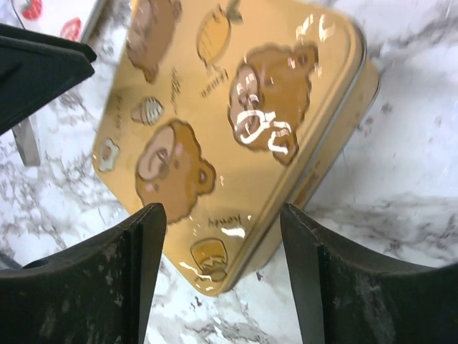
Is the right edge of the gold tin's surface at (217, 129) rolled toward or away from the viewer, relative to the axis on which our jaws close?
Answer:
toward
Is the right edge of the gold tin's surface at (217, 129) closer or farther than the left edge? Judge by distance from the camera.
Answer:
closer
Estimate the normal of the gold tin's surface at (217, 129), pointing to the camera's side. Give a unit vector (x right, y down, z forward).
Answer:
(-0.61, 0.03, -0.80)
